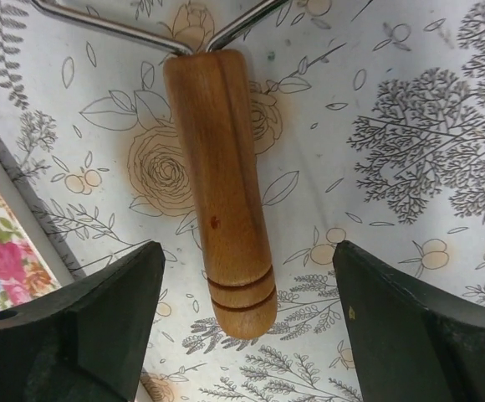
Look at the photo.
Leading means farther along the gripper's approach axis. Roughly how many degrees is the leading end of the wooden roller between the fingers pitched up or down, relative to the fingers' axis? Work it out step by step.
Ends: upper x=202, y=52; lower x=251, y=338
Axis, lower to upper (right, down, forward): [-0.15, -0.94, -0.32]
Fingers: [0.01, -0.76, 0.65]
Result: 59° up
